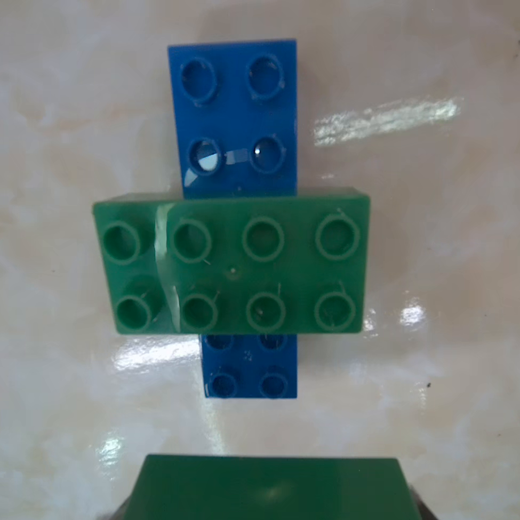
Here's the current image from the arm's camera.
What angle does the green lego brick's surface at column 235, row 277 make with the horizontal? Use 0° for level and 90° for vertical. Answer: 3°
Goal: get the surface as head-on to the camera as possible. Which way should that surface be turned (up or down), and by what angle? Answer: turn it up by 13°
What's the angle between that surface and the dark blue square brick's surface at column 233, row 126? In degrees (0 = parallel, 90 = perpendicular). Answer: 2°
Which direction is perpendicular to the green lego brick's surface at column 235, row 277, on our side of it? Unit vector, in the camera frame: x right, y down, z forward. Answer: (-0.07, 0.18, -0.98)
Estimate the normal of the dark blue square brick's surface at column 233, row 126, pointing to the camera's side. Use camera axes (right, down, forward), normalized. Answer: (-0.04, 0.20, -0.98)
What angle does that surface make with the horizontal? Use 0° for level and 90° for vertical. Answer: 3°
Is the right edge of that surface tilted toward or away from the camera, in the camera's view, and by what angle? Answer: toward the camera by 6°
